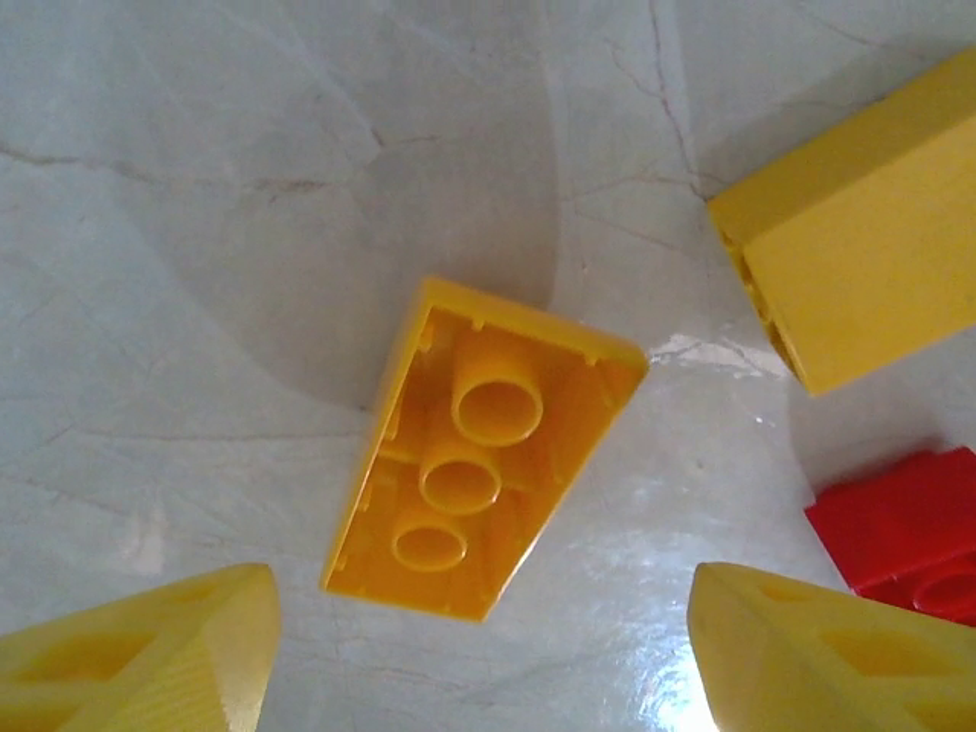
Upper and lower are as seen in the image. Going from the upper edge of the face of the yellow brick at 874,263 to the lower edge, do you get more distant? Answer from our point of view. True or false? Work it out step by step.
Normal (right, down, forward): (0.04, 0.57, -0.82)
Result: True.
